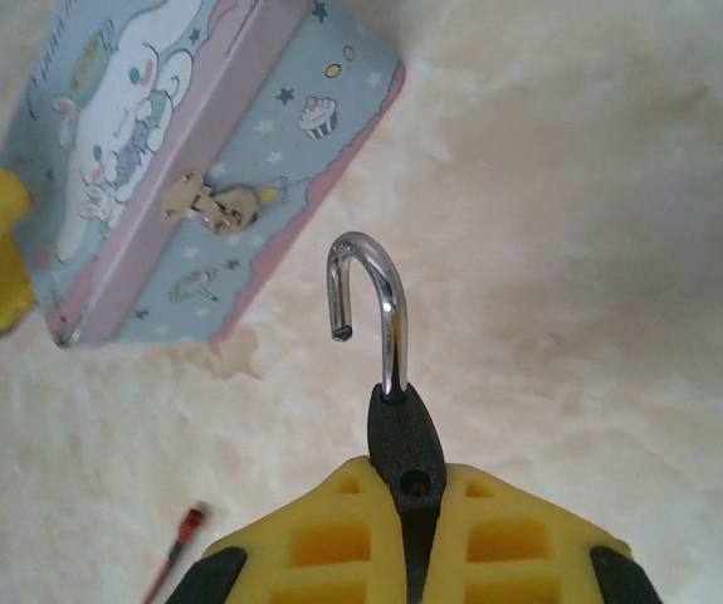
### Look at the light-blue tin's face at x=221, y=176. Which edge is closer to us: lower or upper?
upper

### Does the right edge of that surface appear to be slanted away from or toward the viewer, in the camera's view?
away

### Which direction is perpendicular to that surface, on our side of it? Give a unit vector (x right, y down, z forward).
[0.56, 0.70, -0.44]

